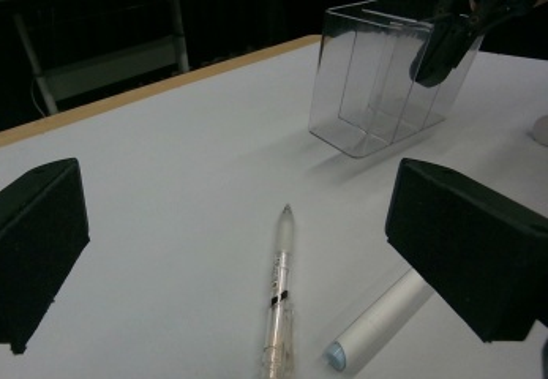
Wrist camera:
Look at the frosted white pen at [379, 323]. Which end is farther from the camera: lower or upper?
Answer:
Upper.
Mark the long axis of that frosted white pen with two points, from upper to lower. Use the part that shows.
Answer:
[423, 277] and [335, 368]
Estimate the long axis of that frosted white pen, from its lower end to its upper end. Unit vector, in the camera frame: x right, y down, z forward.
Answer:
x=0.70, y=-0.39, z=0.60
